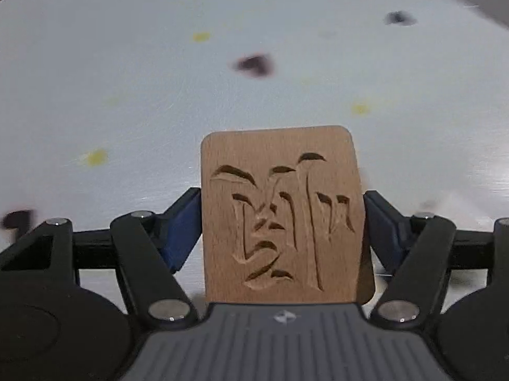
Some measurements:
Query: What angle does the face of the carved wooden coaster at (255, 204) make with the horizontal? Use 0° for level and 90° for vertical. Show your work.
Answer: Normal (right, down, forward): (-0.02, -0.16, -0.99)
Up: (0.10, -0.45, -0.89)
Result: 19 degrees
